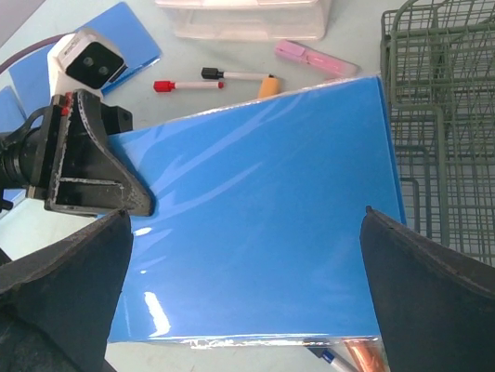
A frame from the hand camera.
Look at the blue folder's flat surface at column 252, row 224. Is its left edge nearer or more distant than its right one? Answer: more distant
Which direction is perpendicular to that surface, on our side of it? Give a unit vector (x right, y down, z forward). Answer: (-0.37, -0.17, -0.91)
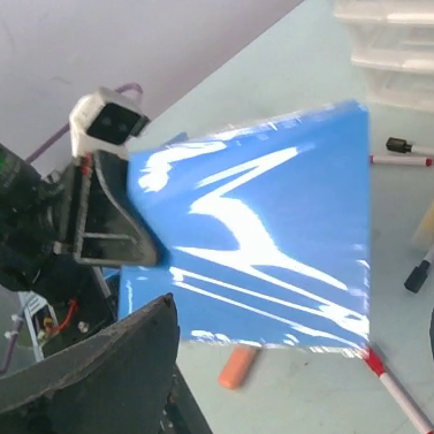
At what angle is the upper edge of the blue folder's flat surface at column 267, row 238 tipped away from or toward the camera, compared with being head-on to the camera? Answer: away from the camera by 7 degrees
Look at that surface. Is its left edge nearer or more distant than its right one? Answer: more distant
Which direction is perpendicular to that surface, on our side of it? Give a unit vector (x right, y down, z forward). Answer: (-0.63, -0.13, -0.77)
